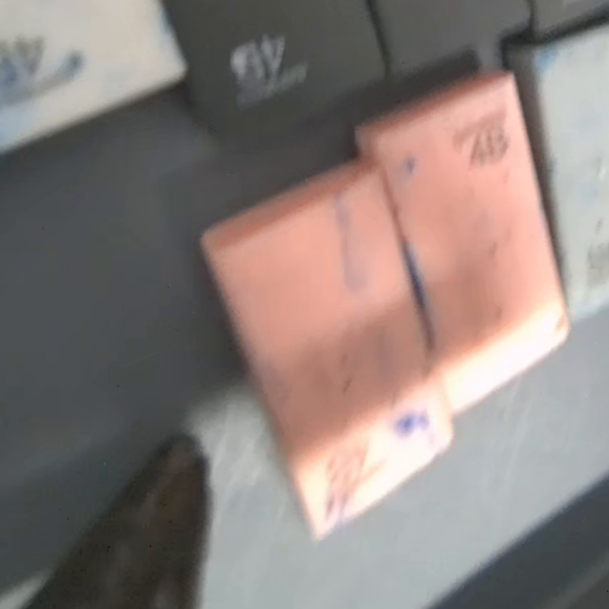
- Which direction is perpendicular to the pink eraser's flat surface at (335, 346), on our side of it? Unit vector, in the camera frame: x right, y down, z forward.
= (0.35, 0.37, -0.86)
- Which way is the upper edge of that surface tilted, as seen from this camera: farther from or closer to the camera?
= closer
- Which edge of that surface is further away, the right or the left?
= right
